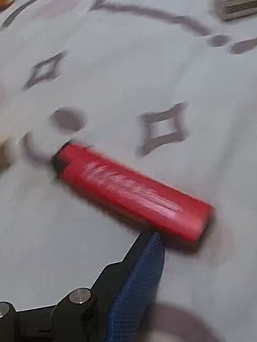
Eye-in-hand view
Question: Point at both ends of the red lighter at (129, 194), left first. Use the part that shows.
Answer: (54, 154) and (208, 229)

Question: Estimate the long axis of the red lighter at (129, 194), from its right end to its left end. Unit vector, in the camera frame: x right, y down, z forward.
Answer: (-0.82, -0.37, 0.44)

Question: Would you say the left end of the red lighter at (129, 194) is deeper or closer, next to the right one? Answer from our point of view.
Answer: Deeper

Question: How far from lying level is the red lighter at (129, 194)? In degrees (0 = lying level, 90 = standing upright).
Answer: 0 degrees

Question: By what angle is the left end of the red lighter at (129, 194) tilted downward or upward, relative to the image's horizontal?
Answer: 26 degrees upward

